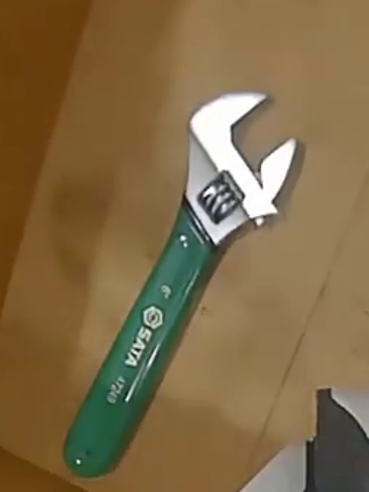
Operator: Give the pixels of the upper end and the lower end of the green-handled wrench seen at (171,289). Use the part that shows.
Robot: (265,95) and (82,476)
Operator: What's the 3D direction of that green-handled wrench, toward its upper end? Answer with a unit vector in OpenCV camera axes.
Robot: (0.44, -0.88, -0.15)
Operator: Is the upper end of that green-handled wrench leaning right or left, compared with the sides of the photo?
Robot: right
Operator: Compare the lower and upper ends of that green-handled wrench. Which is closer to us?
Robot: the upper end
